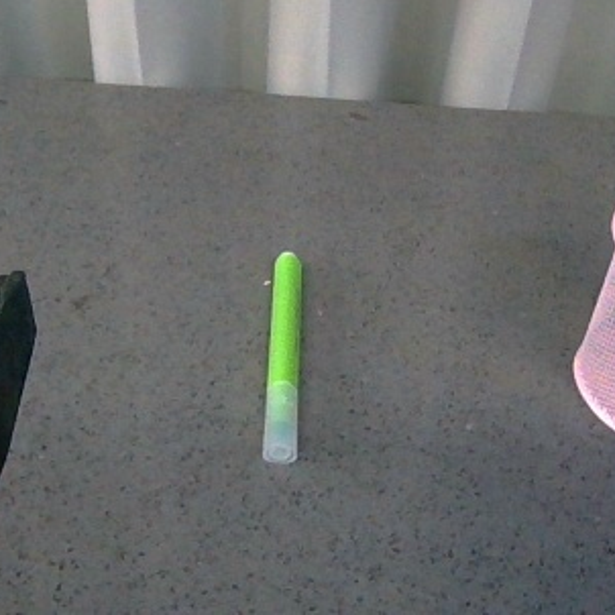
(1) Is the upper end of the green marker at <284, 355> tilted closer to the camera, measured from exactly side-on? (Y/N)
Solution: N
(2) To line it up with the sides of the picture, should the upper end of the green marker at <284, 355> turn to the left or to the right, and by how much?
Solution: turn it left by 2 degrees
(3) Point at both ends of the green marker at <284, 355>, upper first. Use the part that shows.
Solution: <288, 253> and <280, 462>
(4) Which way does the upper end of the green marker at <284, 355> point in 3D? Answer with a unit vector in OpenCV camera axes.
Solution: (0.01, -0.71, 0.70)
